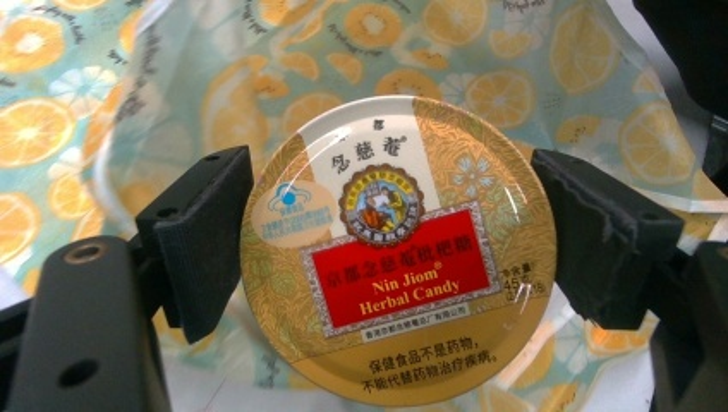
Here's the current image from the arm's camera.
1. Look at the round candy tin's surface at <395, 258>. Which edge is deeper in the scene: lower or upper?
Lower
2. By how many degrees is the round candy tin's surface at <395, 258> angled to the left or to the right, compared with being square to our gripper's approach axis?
Left by 3°
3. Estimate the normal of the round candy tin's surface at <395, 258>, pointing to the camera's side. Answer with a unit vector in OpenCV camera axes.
x=-0.05, y=0.08, z=-1.00
